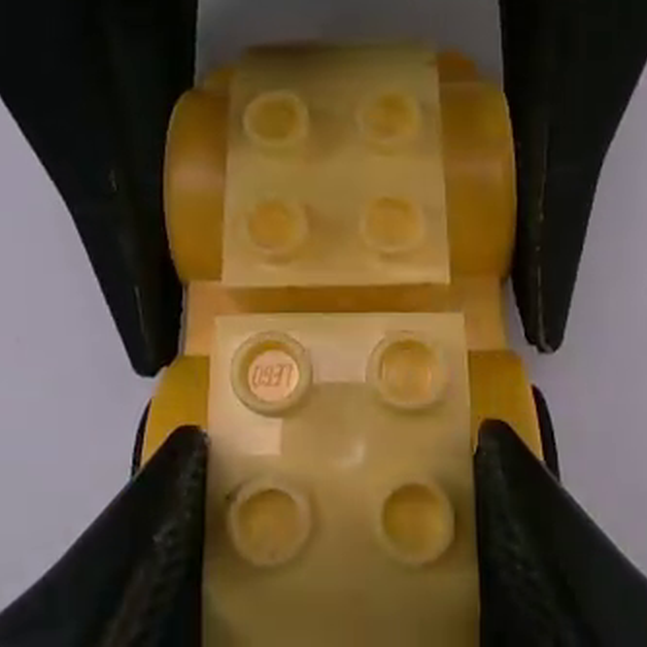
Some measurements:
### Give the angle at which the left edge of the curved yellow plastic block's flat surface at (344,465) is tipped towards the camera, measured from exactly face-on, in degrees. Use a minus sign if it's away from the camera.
-1

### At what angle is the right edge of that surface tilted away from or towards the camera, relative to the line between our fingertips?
towards by 1 degree

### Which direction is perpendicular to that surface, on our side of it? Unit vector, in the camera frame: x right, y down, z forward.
x=-0.05, y=-0.24, z=-0.97

